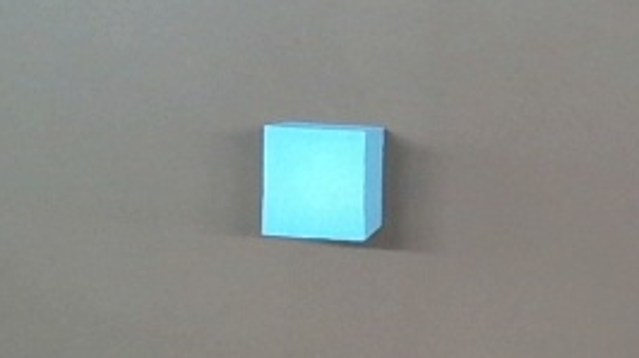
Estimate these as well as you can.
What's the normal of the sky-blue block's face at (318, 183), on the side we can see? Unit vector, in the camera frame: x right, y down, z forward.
(-0.23, 0.08, -0.97)
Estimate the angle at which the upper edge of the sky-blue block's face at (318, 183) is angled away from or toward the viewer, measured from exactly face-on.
Toward the viewer by 5°.
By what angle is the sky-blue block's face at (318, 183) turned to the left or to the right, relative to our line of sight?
To the left by 14°.
